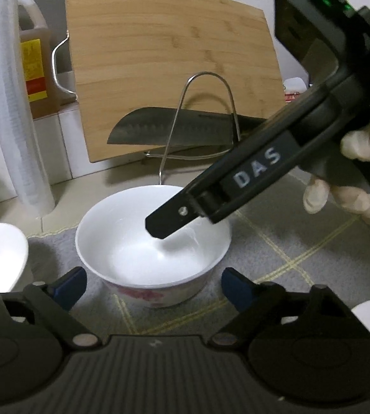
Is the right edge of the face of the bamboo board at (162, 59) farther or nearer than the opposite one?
farther
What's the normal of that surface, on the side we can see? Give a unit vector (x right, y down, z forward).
(0.47, 0.20, -0.86)
